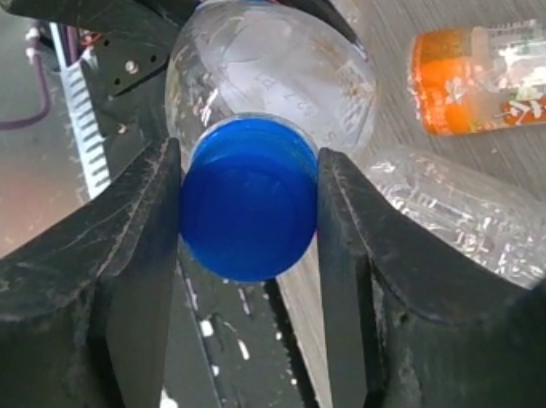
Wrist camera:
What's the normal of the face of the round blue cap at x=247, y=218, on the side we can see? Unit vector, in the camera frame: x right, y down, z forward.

(-0.05, 0.33, -0.94)

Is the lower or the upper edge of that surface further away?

lower

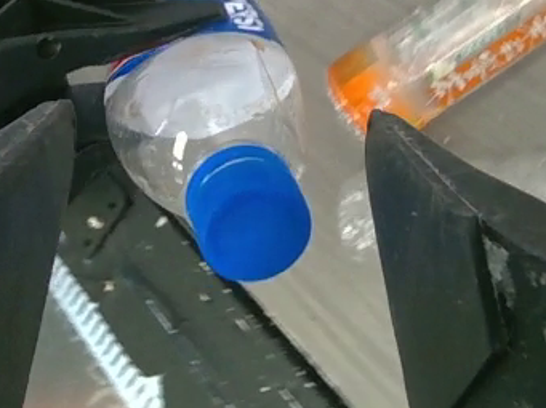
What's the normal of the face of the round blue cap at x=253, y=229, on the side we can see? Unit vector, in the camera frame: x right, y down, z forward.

(0.14, 0.51, -0.85)

